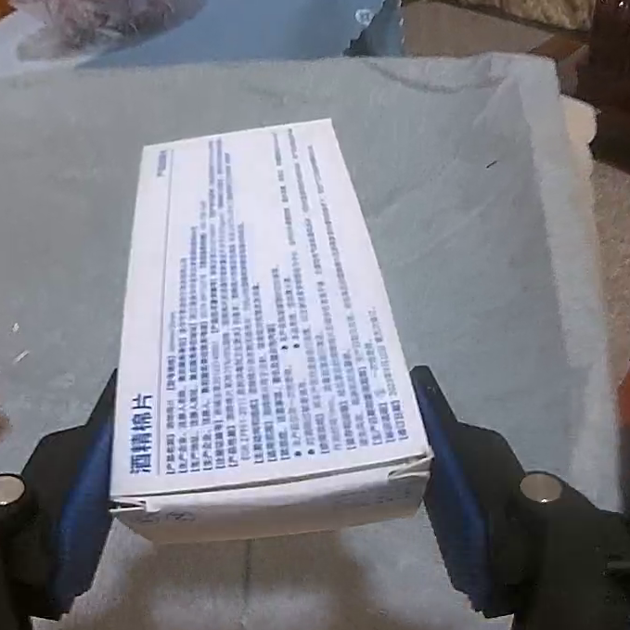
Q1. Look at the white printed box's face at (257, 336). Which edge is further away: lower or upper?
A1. upper

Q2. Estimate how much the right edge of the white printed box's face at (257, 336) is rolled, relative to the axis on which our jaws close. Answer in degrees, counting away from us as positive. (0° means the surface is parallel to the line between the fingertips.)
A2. -6

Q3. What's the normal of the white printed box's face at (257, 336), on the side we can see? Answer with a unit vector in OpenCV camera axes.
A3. (-0.05, -0.58, -0.82)

